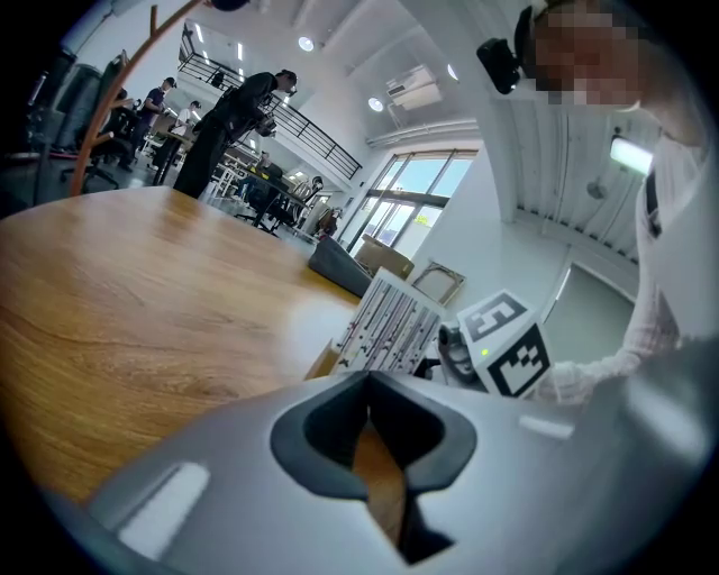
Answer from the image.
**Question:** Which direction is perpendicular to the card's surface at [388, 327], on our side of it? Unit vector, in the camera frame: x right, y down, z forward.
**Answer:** x=-0.07, y=-0.10, z=-0.99

